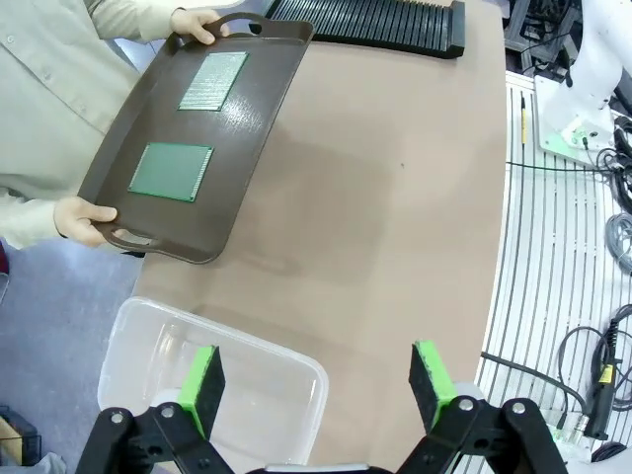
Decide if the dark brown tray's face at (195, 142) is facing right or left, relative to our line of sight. left
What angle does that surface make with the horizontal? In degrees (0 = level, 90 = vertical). 3°
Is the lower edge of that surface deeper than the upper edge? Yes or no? no
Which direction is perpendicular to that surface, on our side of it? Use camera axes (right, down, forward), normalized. [-0.18, -0.32, -0.93]
